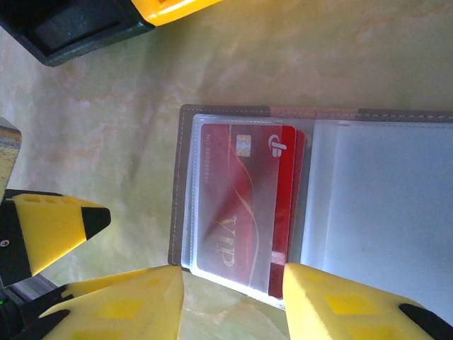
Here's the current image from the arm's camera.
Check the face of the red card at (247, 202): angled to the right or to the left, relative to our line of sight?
Left

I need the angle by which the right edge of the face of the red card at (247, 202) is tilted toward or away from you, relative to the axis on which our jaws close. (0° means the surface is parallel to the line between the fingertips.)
Toward by 32°

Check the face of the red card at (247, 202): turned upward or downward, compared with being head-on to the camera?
Down

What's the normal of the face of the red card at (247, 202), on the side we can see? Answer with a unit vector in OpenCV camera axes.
x=-0.55, y=0.09, z=-0.83

